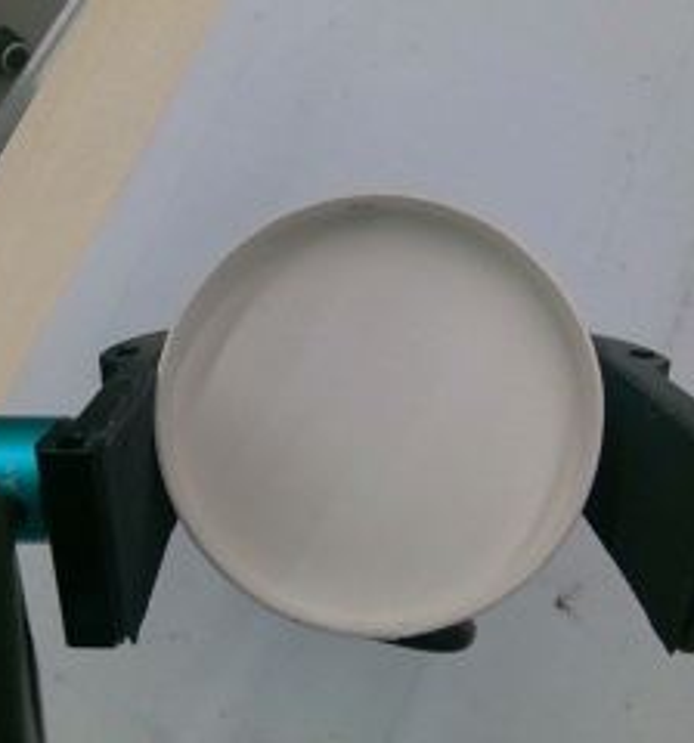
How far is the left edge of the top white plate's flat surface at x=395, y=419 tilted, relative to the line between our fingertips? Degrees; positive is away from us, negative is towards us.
2

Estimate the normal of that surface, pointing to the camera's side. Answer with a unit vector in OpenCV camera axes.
[0.01, -0.13, -0.99]

